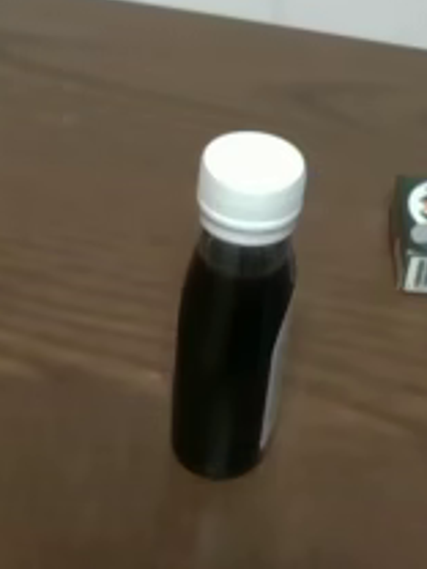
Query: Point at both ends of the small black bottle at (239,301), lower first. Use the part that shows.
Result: (216,478) and (260,133)
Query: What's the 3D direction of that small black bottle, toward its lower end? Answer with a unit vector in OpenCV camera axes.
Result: (-0.09, 0.84, 0.53)
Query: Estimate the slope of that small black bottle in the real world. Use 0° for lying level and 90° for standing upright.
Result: 82 degrees.
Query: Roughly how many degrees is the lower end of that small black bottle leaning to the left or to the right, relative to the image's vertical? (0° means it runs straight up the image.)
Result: 7 degrees to the left.
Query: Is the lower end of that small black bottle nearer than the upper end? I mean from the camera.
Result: No.
